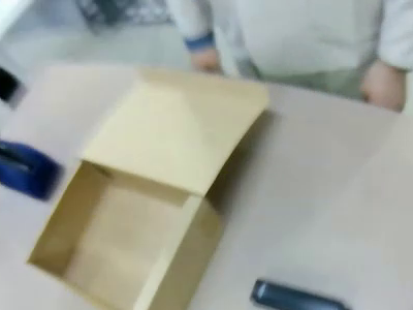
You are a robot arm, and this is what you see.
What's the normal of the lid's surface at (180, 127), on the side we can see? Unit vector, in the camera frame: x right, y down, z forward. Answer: (-0.26, -0.66, -0.71)
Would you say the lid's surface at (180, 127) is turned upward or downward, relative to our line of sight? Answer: upward
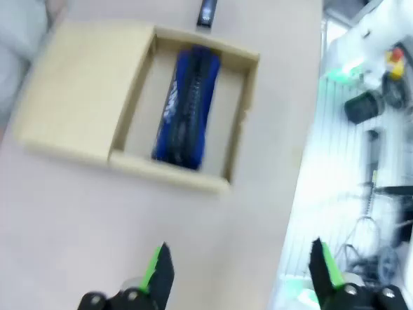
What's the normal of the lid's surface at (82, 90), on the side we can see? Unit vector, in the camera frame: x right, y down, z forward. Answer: (0.01, -0.21, -0.98)
